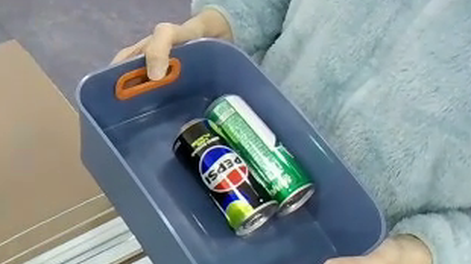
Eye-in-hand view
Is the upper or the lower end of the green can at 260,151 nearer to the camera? lower
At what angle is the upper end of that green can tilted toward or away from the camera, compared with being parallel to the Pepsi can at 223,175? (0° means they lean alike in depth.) toward by 3°
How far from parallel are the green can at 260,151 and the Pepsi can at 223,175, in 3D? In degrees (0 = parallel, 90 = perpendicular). 3°
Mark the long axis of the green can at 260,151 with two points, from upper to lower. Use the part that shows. 216,99 and 303,203
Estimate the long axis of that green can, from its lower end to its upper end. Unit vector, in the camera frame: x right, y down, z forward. x=-0.60, y=-0.71, z=0.37
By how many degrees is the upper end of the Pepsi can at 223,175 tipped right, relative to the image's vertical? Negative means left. -36
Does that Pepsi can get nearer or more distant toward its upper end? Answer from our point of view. more distant
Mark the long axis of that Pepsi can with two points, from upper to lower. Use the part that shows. 185,125 and 259,227
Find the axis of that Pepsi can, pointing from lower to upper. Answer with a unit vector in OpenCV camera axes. x=-0.56, y=-0.72, z=0.41
